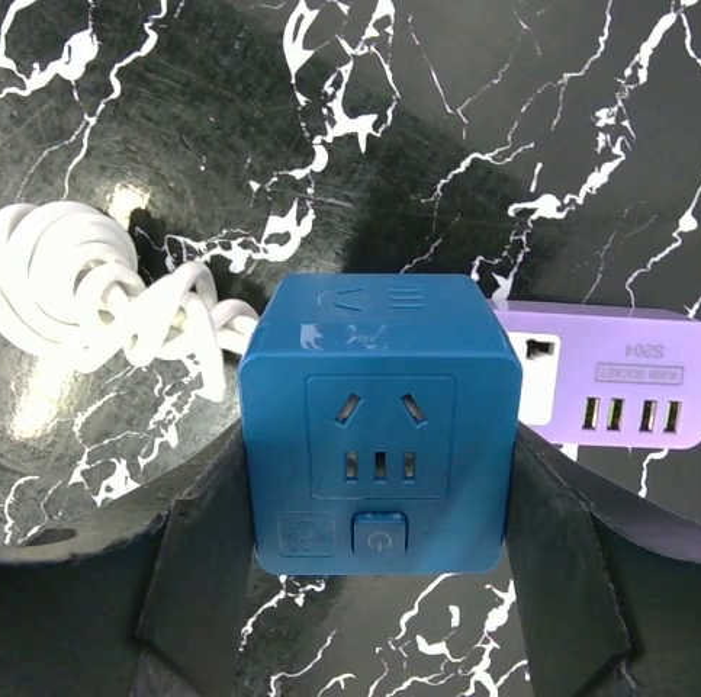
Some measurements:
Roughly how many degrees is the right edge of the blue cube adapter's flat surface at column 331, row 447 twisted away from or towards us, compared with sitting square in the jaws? away by 1°
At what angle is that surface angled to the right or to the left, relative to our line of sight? left by 5°
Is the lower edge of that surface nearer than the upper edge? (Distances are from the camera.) no
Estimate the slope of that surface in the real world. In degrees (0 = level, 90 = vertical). 6°
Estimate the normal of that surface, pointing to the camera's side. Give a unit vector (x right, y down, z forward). [-0.05, 0.30, -0.95]
